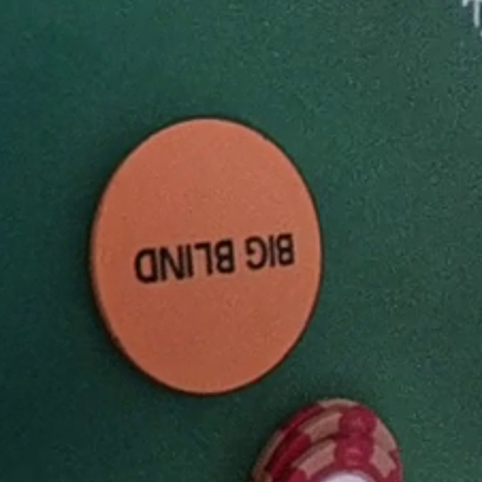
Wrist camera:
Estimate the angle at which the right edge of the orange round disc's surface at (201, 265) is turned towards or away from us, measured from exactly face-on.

30 degrees away from us

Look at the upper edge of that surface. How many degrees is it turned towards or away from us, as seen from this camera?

0 degrees

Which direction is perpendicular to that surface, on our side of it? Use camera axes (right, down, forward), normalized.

x=0.54, y=-0.03, z=-0.84

